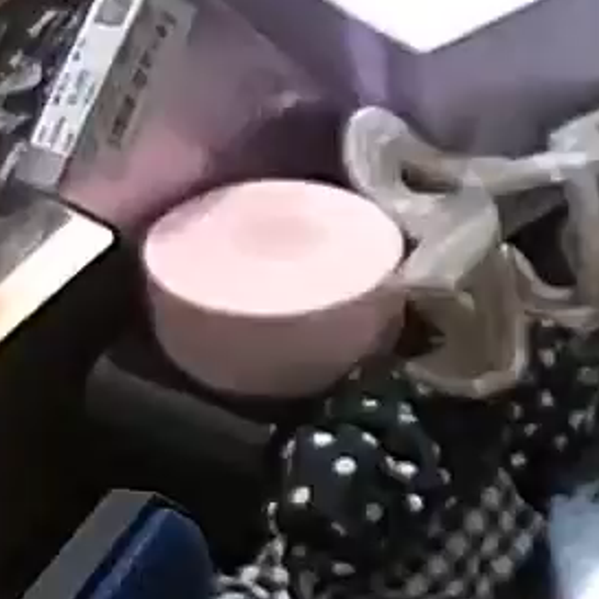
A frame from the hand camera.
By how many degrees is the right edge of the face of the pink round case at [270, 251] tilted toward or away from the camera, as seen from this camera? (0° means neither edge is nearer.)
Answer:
7° toward the camera.
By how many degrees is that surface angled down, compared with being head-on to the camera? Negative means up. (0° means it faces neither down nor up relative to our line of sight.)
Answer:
-57
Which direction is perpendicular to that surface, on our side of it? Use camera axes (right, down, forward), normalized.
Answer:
x=-0.06, y=-0.82, z=-0.57
